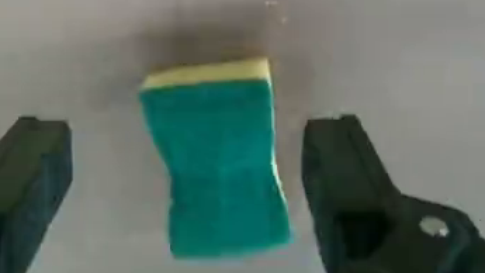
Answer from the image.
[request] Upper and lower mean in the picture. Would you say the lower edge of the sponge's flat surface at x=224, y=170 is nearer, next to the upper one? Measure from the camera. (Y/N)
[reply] N
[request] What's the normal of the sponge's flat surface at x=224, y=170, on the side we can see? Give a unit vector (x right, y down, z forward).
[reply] [-0.03, 0.48, -0.88]
